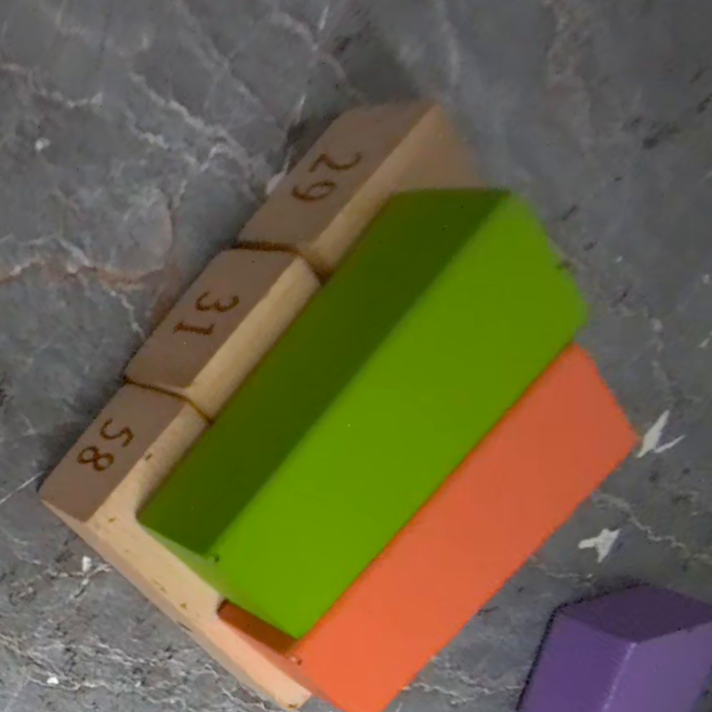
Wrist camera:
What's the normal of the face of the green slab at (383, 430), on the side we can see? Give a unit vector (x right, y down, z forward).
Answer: (0.77, 0.23, -0.59)
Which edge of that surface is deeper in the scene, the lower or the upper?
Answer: the lower edge
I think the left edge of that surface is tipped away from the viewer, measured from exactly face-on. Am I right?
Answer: no
